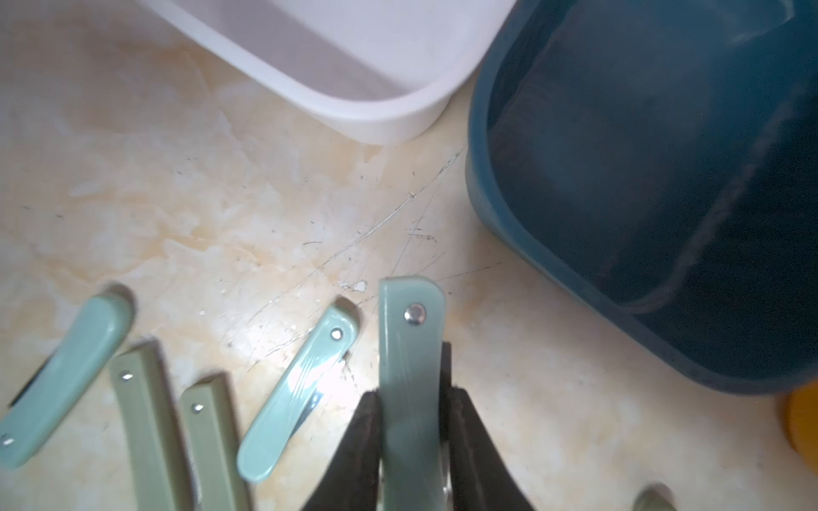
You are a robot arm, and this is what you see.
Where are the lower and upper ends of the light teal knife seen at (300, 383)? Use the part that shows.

(240, 477) and (346, 312)

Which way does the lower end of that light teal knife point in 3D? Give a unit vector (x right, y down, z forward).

[-0.57, 0.82, -0.01]

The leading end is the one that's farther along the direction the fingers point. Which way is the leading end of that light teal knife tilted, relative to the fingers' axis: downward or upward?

upward

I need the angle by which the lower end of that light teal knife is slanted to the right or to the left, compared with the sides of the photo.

to the left by 33°

